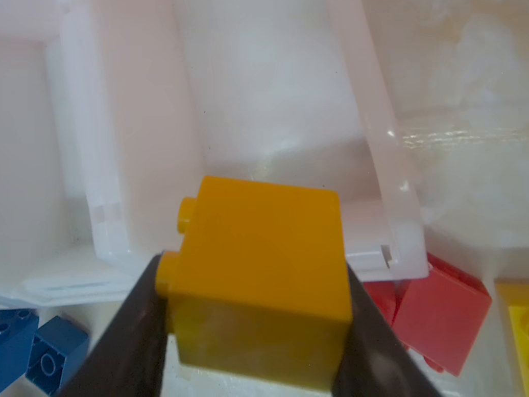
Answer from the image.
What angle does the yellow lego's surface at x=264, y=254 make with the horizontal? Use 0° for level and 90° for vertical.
52 degrees.
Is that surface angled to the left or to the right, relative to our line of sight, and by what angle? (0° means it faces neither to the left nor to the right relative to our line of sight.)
Right by 6 degrees.
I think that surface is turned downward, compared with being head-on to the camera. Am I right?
No.
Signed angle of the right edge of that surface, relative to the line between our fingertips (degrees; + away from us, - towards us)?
2
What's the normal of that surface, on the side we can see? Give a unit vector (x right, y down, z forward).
[0.09, -0.54, -0.84]
